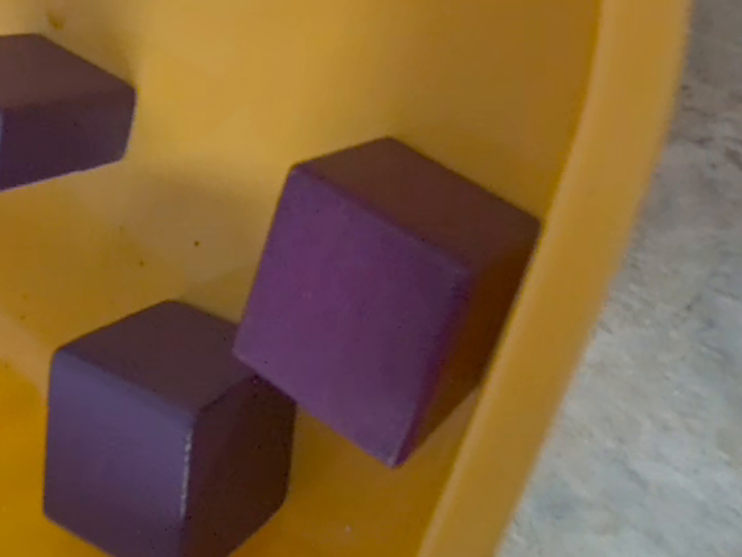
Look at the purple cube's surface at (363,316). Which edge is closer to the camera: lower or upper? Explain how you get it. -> Normal (right, down, forward): x=-0.30, y=0.21, z=-0.93
Result: Upper.
